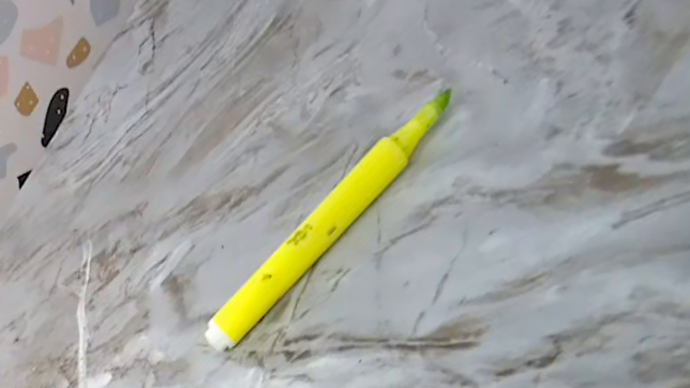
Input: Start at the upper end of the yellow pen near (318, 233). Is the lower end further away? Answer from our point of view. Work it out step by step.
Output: Ends: lower (212, 345); upper (450, 93)
Axis, upper to lower (right, down, forward): [-0.67, 0.67, -0.33]
Result: no
